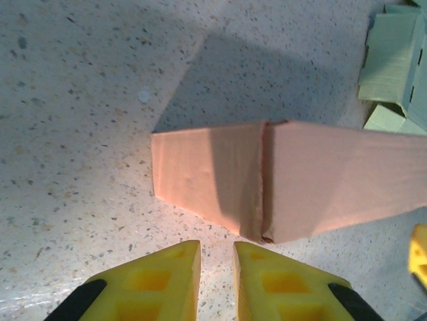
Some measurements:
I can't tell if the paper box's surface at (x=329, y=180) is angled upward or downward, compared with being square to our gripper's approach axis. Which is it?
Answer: Up
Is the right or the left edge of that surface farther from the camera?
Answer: Right
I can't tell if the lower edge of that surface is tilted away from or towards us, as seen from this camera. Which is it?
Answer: Away
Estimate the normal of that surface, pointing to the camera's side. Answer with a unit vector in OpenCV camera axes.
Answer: [0.54, 0.07, -0.84]
